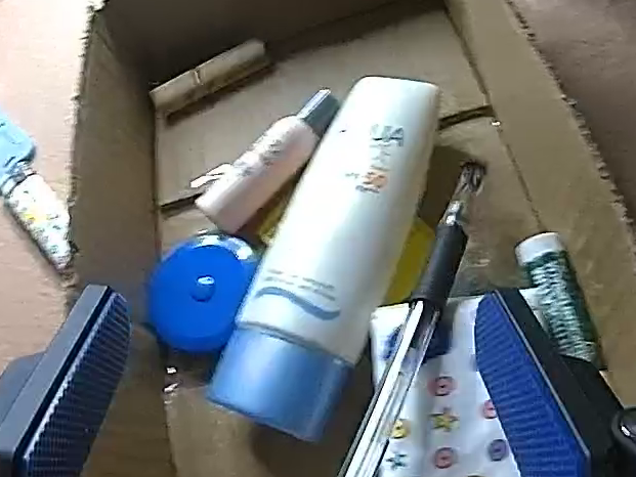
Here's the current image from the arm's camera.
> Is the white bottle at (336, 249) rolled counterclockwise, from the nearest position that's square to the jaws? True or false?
False.
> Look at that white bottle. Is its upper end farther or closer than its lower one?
Farther.
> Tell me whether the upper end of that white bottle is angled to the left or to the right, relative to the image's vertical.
Right.
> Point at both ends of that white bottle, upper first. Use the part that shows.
(410, 75) and (257, 422)
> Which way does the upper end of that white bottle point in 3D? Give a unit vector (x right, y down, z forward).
(0.39, -0.86, 0.33)
